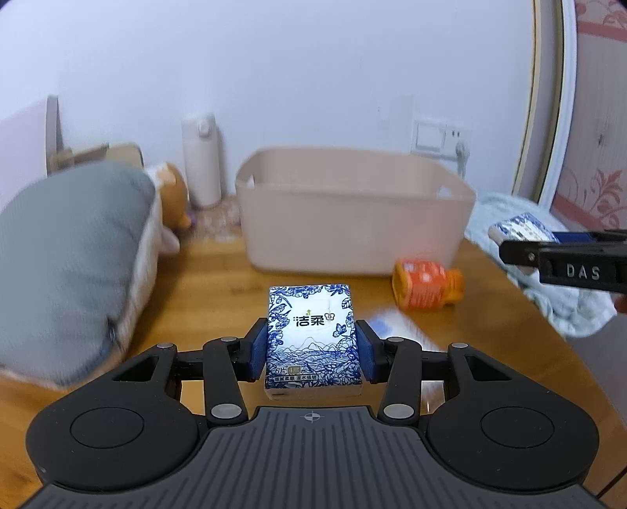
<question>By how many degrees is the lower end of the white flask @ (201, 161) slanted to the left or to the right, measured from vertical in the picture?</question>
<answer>5 degrees right</answer>
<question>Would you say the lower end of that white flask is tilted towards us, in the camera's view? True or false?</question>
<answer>false</answer>
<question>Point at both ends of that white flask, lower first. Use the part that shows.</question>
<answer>(206, 207) and (198, 115)</answer>
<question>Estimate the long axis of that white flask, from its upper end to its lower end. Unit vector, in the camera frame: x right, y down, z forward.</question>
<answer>[-0.05, 0.82, 0.57]</answer>
